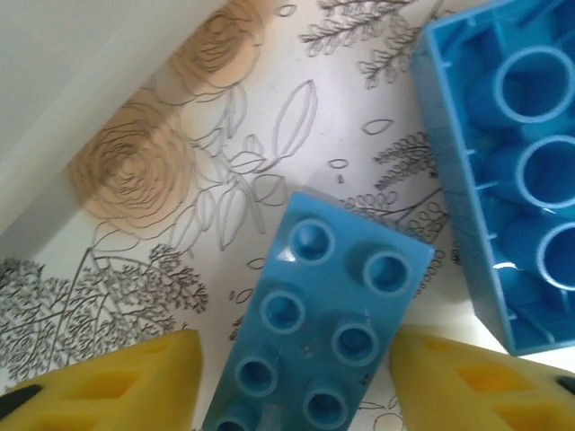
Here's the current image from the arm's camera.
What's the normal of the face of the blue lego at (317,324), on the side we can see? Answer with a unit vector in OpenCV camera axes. [-0.17, 0.11, -0.98]
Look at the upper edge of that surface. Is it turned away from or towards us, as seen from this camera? towards
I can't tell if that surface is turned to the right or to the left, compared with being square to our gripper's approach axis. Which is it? left
